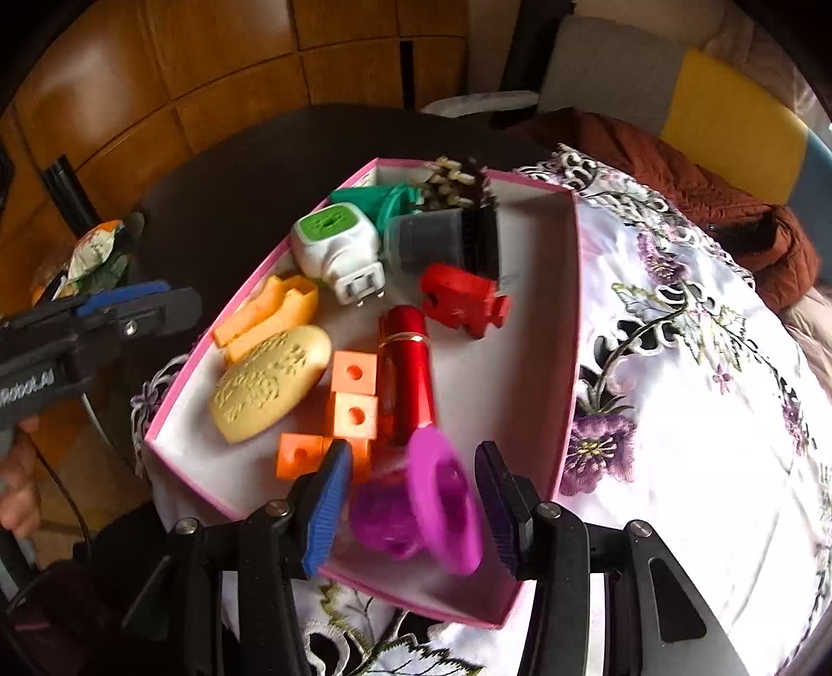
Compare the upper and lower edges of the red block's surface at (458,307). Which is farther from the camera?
the lower edge

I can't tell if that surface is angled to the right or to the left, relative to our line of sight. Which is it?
to the left

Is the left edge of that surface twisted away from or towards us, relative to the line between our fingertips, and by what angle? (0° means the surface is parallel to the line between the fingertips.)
23° away from us

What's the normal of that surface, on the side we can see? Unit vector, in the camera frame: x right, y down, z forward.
[-0.39, 0.72, -0.57]

